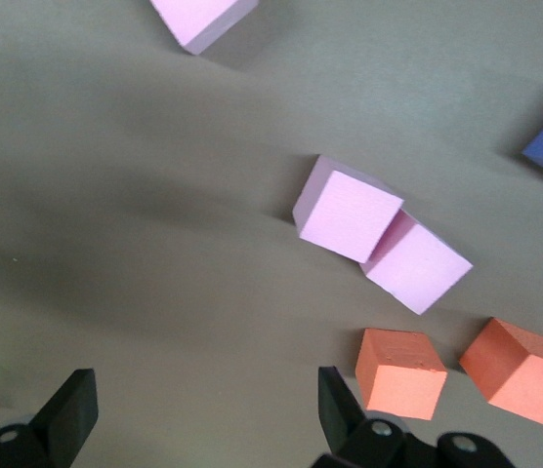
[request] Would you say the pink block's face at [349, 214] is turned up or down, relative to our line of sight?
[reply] Down.
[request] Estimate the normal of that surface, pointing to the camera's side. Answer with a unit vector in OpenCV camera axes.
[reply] [0.03, 0.34, -0.94]
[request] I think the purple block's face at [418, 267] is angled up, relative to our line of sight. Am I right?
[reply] No.
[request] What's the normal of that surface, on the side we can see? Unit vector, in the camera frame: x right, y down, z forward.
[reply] [0.01, 0.35, -0.94]
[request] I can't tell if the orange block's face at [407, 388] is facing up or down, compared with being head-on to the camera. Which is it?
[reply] Down.
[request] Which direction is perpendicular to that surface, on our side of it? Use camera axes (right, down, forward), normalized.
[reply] [-0.01, 0.34, -0.94]
